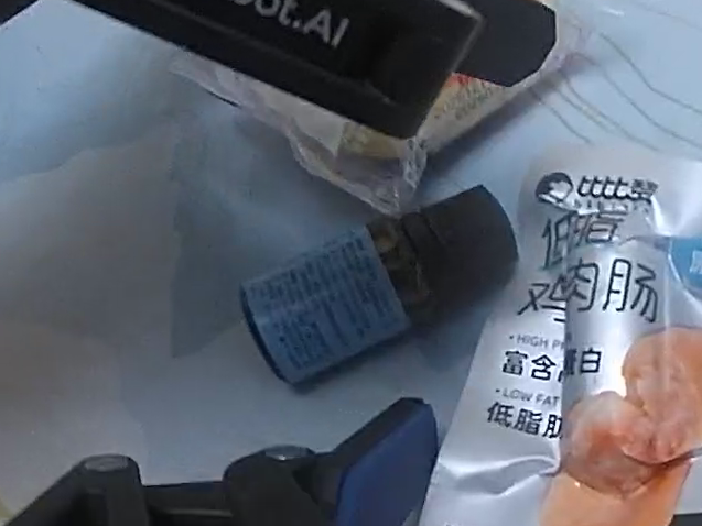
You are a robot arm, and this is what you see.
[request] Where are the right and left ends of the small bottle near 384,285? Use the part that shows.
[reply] 511,225 and 257,344
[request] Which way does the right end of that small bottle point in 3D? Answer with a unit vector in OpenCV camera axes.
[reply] [0.91, -0.41, 0.05]
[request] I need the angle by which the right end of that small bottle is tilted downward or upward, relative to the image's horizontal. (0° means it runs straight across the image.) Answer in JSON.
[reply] {"direction": "up", "degrees": 25}
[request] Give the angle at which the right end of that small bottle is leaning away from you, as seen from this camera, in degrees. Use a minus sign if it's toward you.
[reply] 5
